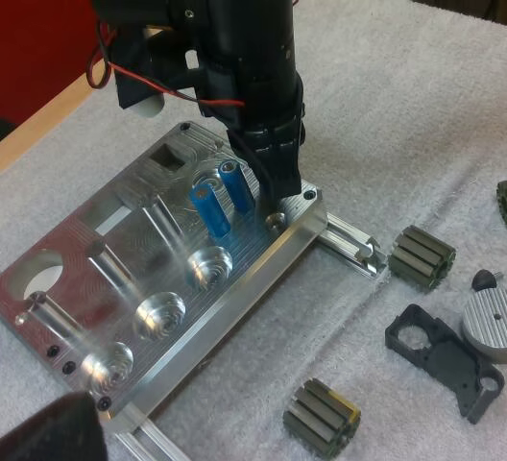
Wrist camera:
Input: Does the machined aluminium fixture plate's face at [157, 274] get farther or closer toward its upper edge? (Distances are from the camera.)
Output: farther
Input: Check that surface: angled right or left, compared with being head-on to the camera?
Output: left
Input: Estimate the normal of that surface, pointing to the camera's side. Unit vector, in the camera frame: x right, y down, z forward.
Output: x=-0.27, y=-0.56, z=-0.78
